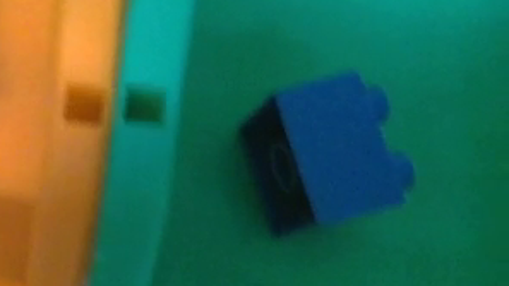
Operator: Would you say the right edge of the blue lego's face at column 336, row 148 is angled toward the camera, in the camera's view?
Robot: no
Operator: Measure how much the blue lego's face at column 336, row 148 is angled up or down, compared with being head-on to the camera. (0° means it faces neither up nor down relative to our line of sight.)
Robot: up by 12°
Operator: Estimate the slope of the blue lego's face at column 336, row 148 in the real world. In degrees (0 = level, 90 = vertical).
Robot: 2°
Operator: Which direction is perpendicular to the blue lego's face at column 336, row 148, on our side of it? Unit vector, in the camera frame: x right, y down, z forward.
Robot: (0.26, -0.21, -0.94)
